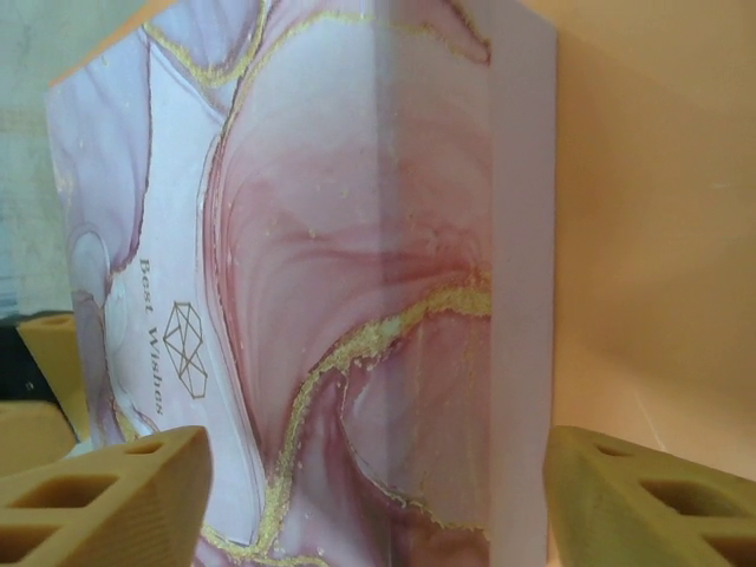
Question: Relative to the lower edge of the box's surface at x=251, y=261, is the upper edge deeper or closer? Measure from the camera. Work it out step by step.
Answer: Normal (right, down, forward): x=-0.66, y=0.14, z=-0.74
Result: Closer.

